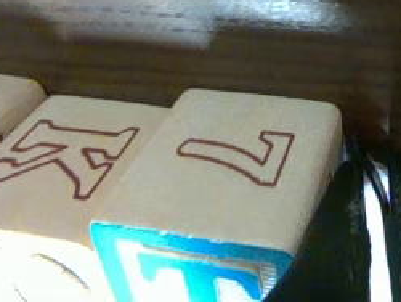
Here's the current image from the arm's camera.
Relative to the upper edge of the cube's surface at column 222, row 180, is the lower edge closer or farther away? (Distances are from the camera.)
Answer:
Closer
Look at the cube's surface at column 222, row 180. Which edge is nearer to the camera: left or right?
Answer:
Right
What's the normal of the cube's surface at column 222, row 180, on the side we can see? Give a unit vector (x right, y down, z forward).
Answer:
x=-0.18, y=-0.68, z=-0.71
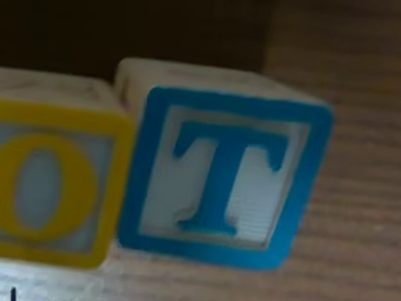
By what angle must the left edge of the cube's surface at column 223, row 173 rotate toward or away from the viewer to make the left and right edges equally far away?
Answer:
Turn it away from the viewer by 20 degrees
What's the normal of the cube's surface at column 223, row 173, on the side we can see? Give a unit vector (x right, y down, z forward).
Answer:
x=0.29, y=0.29, z=-0.91
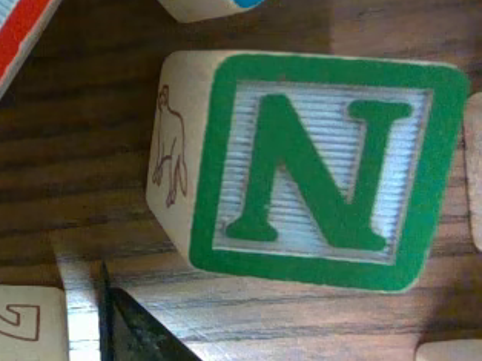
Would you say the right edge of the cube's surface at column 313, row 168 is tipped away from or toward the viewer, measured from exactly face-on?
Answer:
Away
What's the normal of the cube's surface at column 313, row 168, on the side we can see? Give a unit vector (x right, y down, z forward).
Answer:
x=0.31, y=0.22, z=-0.92
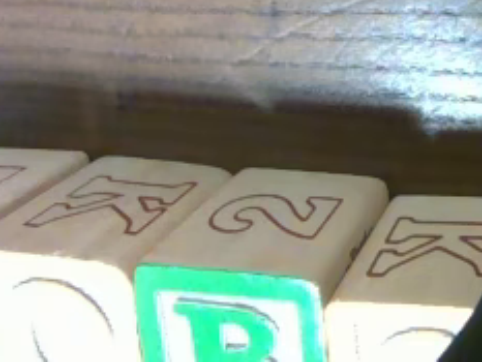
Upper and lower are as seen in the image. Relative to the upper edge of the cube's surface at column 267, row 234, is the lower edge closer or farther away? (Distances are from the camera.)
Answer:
Closer
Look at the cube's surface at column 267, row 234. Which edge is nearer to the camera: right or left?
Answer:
Right
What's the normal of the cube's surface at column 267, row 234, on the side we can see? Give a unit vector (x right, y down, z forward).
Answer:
x=-0.13, y=-0.88, z=-0.46
